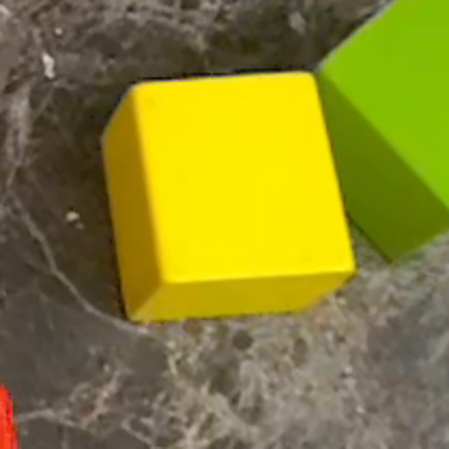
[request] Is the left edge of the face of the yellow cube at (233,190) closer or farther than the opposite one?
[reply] closer
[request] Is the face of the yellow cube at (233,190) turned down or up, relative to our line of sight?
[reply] up
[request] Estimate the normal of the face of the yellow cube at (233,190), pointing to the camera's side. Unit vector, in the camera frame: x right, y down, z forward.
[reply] (0.25, -0.23, -0.94)
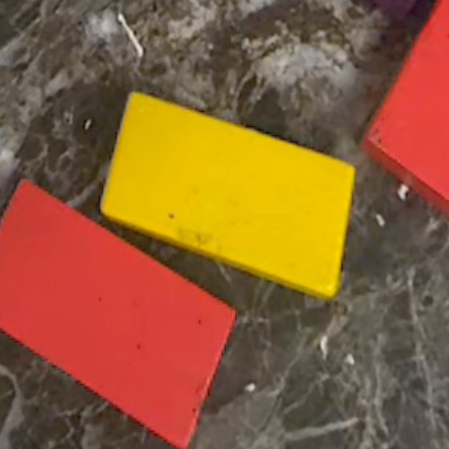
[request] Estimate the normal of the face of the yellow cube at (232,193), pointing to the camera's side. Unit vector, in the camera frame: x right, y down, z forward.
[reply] (0.04, -0.09, -1.00)
